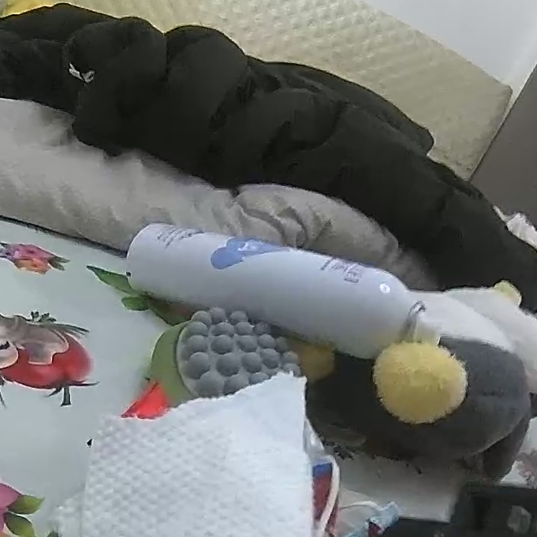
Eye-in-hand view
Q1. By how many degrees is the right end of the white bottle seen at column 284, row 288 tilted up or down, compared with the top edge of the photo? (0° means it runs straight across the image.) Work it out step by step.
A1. Ends: right column 438, row 335; left column 128, row 251
Result: Down by 15°

